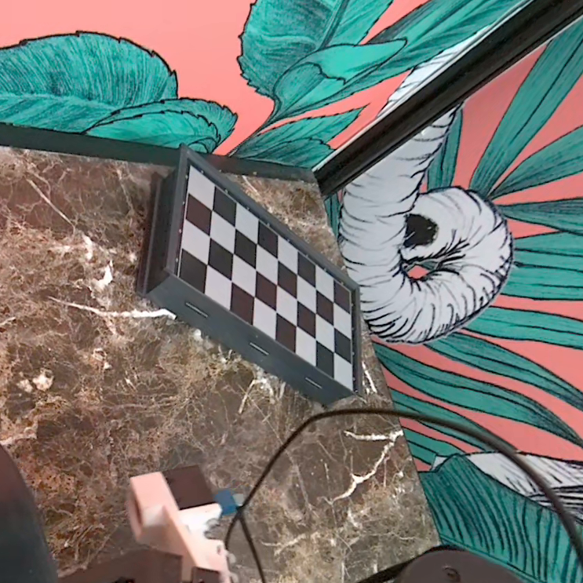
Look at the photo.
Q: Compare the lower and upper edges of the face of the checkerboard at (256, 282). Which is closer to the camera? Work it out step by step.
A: Normal (right, down, forward): [0.77, -0.41, -0.49]
Result: lower
